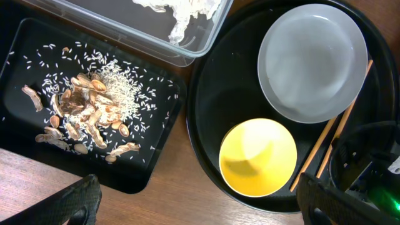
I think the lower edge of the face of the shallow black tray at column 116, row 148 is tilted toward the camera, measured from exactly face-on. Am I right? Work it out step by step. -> Normal (right, down, forward): x=0.10, y=0.10, z=-0.99
Result: No.
